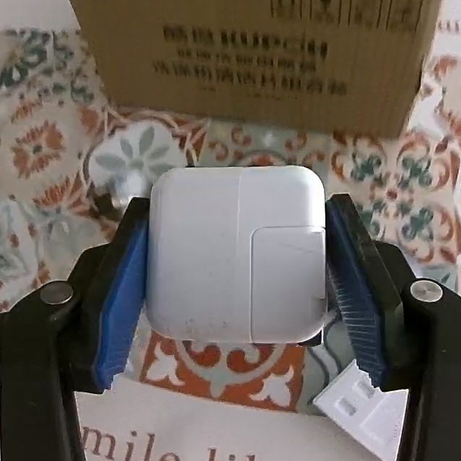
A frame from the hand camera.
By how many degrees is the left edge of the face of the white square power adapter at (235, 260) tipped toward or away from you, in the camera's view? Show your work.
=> Normal (right, down, forward): x=-0.12, y=-0.12, z=-0.99
Result: 6° away
